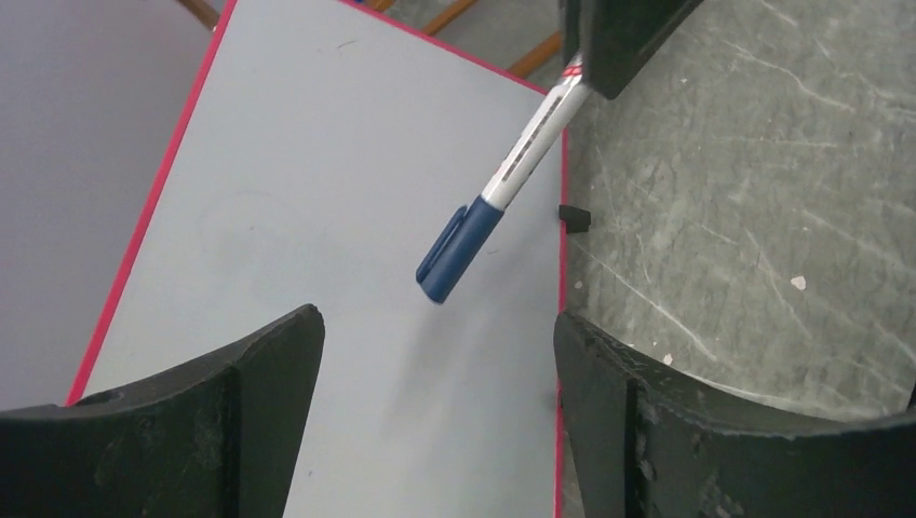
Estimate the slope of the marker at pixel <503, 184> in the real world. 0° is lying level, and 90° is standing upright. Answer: 17°.
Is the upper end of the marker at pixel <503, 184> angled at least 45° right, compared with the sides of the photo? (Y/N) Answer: N
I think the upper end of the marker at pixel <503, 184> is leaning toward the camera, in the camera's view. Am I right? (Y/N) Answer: Y
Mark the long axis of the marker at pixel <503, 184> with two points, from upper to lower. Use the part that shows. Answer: <592, 62> and <423, 294>
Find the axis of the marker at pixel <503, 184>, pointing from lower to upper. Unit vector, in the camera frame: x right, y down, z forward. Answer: [0.56, -0.77, -0.32]
